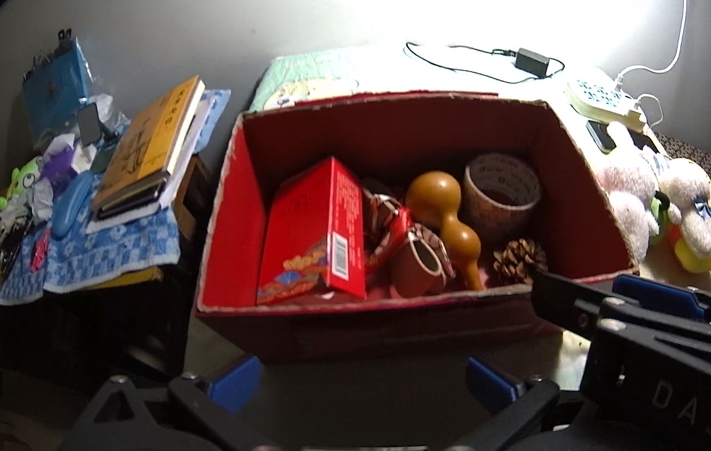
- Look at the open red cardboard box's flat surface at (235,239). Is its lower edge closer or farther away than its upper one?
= Closer
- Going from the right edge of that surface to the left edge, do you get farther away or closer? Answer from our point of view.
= Closer
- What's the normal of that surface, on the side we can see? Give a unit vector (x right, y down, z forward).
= (1.00, -0.09, -0.01)
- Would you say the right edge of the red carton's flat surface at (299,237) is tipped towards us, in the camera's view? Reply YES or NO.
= YES
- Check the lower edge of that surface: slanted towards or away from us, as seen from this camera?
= Towards
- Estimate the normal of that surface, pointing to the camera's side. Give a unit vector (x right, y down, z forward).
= (-0.56, -0.47, -0.69)
